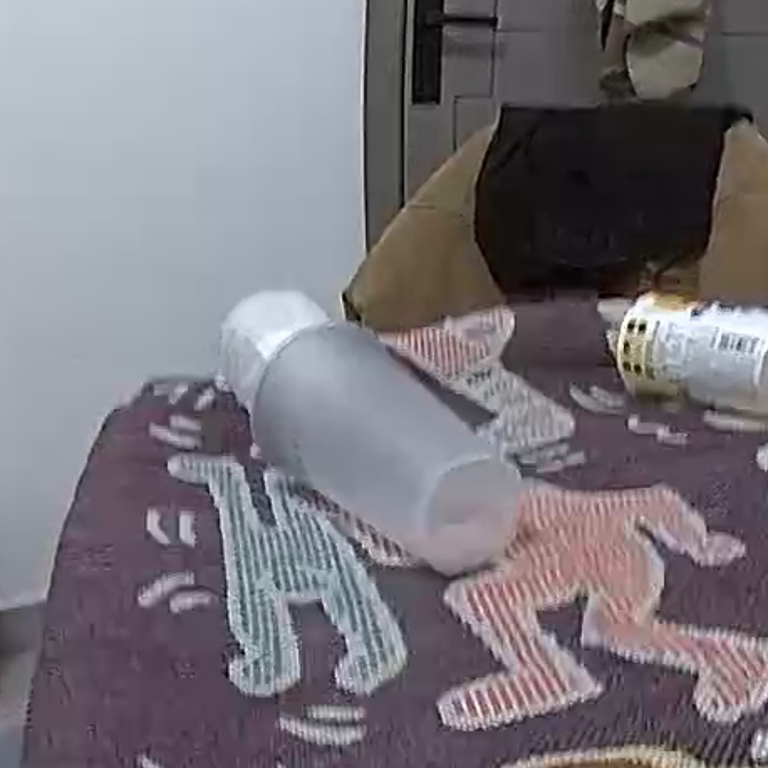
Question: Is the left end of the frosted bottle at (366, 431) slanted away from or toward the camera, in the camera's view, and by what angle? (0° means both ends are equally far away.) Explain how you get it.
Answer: Ends: left (233, 308); right (505, 551)
Axis, right to left (right, down, forward): x=-0.53, y=-0.42, z=0.74
Result: Away by 48°

